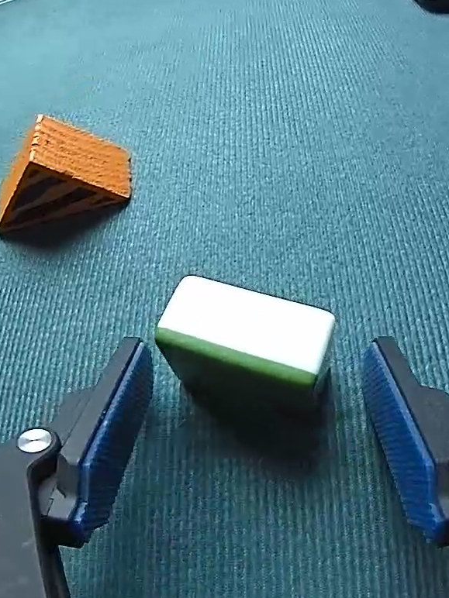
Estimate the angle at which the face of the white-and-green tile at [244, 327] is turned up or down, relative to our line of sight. up by 26 deg
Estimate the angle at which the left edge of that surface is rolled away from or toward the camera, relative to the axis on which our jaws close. away from the camera by 3 deg
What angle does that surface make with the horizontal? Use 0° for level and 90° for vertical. 2 deg
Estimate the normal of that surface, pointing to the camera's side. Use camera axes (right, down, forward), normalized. (-0.12, -0.49, -0.86)
